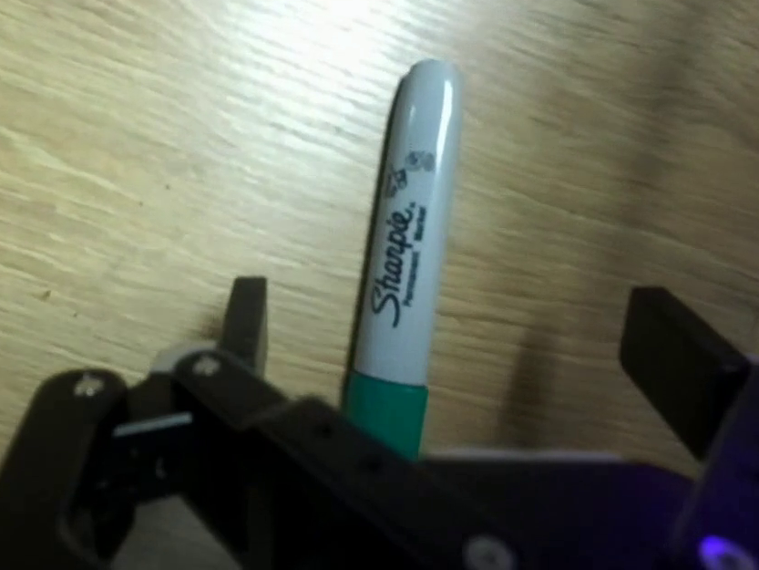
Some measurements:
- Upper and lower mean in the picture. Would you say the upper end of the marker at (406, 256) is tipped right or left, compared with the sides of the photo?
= Right.
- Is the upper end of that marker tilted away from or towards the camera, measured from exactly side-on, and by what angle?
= 4° away.
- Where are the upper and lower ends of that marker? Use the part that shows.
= (435, 60) and (377, 451)
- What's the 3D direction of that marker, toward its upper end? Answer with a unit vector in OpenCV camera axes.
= x=0.15, y=-0.99, z=0.02
